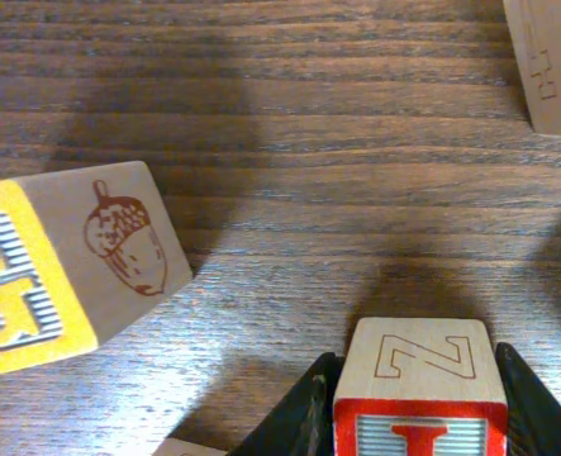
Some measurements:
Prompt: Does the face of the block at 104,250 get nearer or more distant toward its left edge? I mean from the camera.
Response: nearer

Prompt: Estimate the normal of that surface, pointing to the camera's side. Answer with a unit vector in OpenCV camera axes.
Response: (0.90, -0.24, -0.37)

